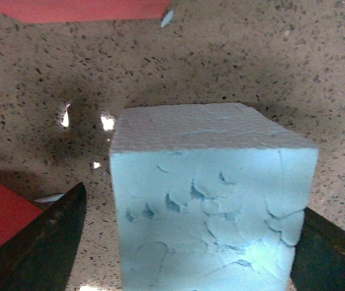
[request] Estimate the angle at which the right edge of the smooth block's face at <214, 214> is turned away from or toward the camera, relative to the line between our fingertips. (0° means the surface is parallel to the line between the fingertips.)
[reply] away by 4 degrees
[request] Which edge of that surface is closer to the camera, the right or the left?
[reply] left
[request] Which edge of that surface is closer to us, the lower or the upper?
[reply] upper
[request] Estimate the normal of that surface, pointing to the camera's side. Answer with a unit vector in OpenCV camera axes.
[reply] [0.16, 0.29, -0.94]
